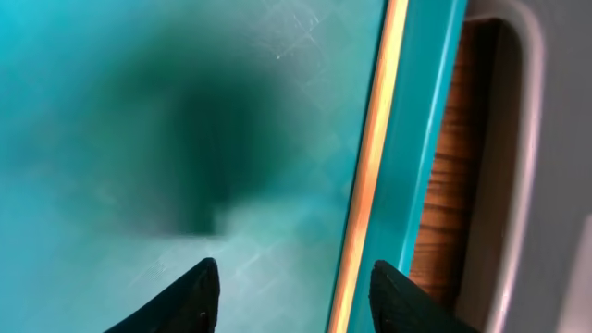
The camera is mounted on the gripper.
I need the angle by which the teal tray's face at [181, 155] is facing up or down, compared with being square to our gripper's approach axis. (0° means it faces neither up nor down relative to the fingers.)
Up by 11 degrees

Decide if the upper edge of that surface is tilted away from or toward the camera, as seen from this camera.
Toward the camera

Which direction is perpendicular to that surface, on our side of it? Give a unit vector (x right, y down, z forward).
[0.16, 0.24, -0.96]

